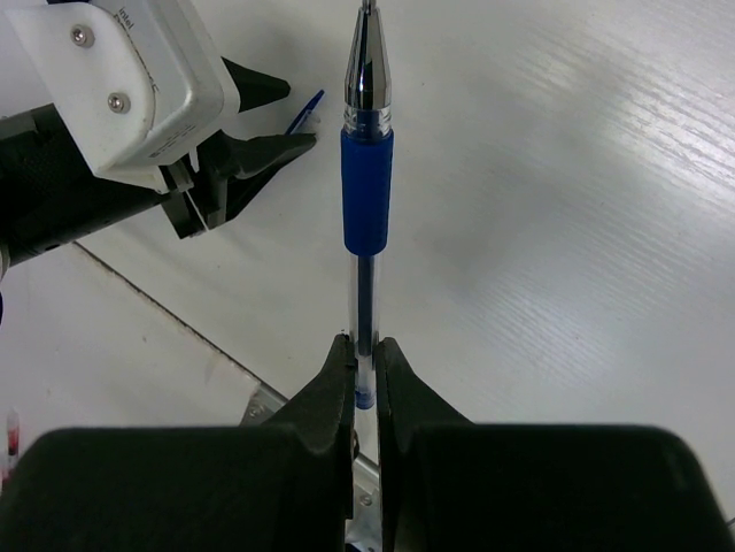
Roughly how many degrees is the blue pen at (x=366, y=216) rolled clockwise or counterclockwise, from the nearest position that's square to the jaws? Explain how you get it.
Ends: upper (x=370, y=0); lower (x=363, y=408)
Axis, lower to upper (right, down, forward): x=0.02, y=-0.68, z=-0.73
Fingers: x=0.00, y=-0.75, z=0.67
Result: 2 degrees clockwise.
